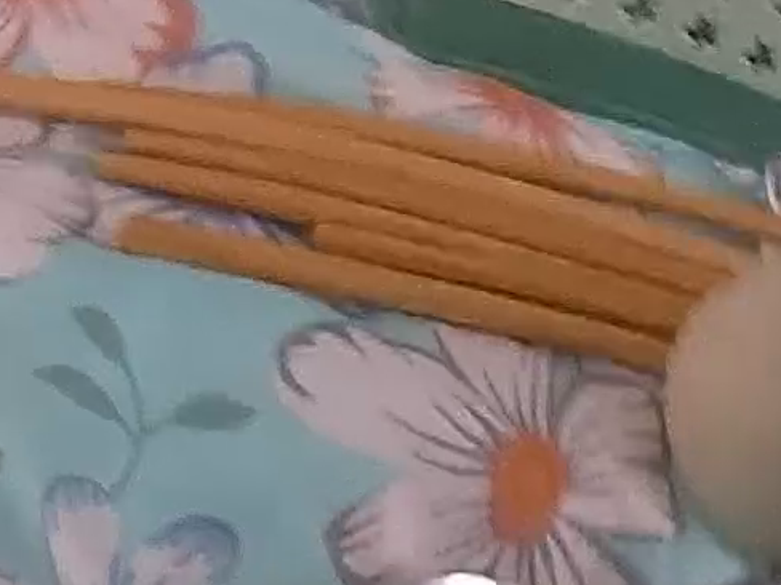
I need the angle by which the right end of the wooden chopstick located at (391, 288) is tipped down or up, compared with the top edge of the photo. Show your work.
Ends: right (665, 357); left (116, 232)
Result: 13° down
